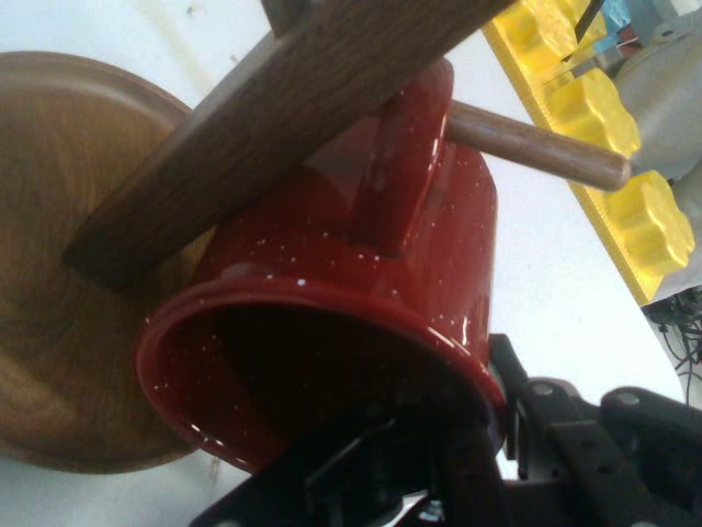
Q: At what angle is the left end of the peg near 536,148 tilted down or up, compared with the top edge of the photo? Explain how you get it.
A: Ends: left 447,118; right 631,178
Result: Up by 18 degrees.
